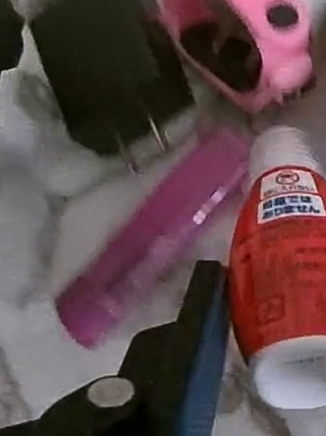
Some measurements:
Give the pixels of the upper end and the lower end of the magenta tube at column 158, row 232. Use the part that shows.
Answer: column 247, row 129 and column 70, row 336
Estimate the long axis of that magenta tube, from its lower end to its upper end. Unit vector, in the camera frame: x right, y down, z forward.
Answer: x=0.65, y=-0.75, z=-0.12
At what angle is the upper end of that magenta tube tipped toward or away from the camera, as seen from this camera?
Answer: 9° toward
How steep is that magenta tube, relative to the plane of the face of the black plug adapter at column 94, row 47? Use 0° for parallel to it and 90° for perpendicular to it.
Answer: 2°
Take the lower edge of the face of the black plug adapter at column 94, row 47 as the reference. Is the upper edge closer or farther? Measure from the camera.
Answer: Farther
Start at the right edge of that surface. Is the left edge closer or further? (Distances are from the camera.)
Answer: Further
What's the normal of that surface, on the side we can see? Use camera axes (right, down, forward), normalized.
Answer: x=-0.40, y=-0.17, z=-0.90
